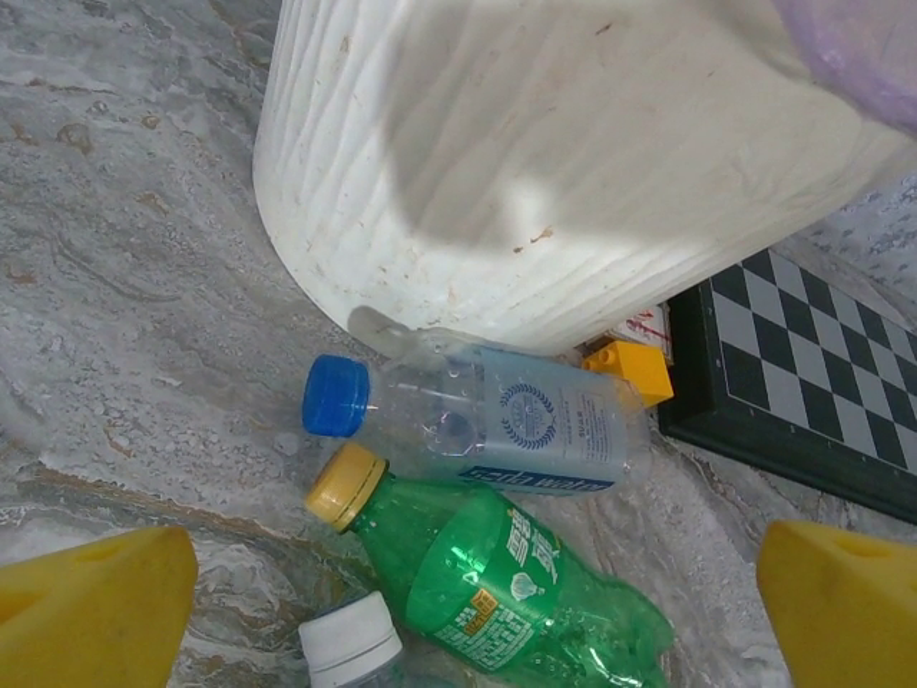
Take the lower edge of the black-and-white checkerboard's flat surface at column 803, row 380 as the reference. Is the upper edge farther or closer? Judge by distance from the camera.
Farther
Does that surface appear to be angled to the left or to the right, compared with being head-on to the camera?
Right
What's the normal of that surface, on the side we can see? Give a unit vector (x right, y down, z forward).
x=0.48, y=-0.41, z=-0.78
